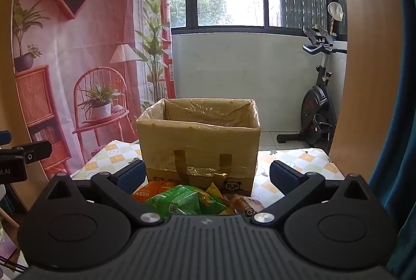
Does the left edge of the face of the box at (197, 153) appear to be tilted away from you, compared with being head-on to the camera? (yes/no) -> yes
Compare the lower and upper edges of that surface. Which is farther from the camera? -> lower
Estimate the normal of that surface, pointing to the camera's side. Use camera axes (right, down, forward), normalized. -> x=-0.17, y=0.48, z=-0.86
